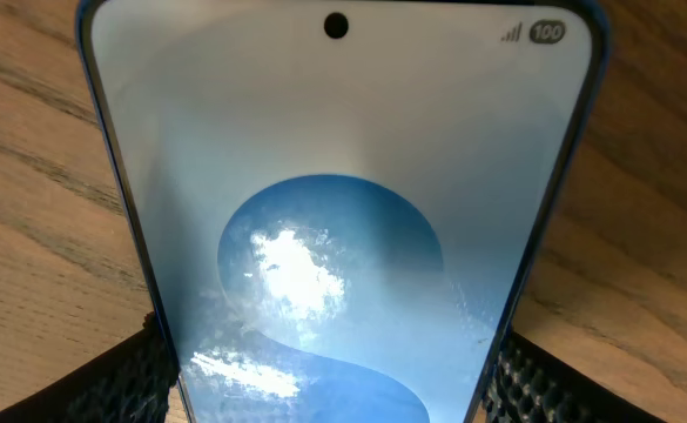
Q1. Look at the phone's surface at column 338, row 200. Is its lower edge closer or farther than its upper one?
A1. farther

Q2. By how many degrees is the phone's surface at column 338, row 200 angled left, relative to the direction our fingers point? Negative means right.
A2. 2

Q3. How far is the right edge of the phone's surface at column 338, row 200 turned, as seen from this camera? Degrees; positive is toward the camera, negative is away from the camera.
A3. 1

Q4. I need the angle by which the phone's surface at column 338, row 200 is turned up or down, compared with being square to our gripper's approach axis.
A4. 0 deg

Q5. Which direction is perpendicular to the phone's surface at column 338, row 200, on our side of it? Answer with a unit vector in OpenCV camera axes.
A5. [-0.01, 0.44, -0.90]

